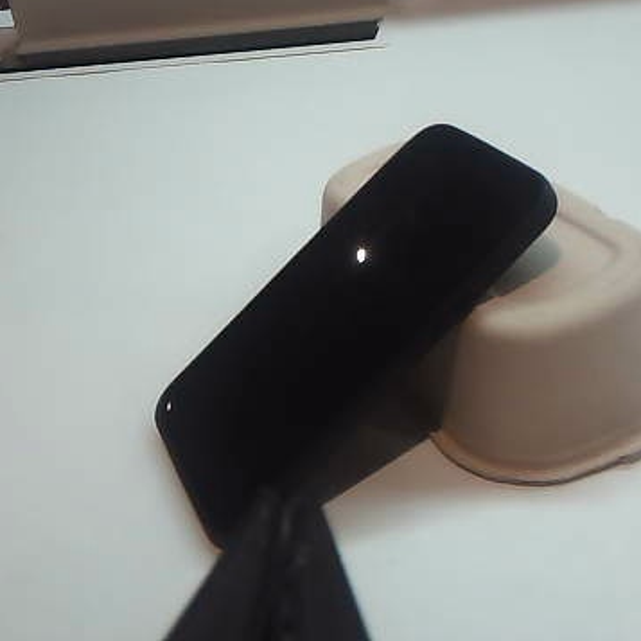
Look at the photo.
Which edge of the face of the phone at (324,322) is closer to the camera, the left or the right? Right
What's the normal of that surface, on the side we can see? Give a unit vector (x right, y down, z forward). x=-0.54, y=-0.50, z=-0.68
